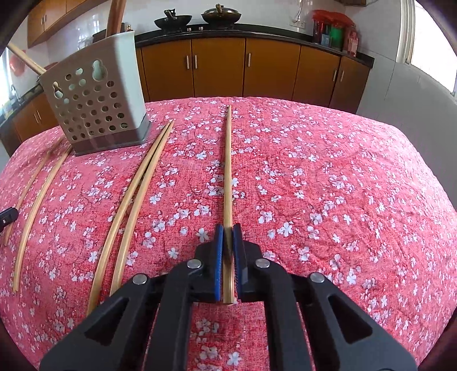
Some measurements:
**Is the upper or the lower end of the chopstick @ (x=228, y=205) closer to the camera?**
Lower.

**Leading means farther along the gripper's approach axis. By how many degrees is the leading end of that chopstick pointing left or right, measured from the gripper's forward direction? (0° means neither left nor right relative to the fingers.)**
0°.

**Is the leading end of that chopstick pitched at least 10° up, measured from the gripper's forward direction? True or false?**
True.

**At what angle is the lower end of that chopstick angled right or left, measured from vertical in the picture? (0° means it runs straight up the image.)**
0°.

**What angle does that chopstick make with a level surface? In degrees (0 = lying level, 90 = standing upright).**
1°.

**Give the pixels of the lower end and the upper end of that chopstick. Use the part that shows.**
(x=228, y=304) and (x=228, y=105)

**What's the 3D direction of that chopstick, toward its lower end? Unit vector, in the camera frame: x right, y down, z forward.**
(0.00, 0.75, -0.66)

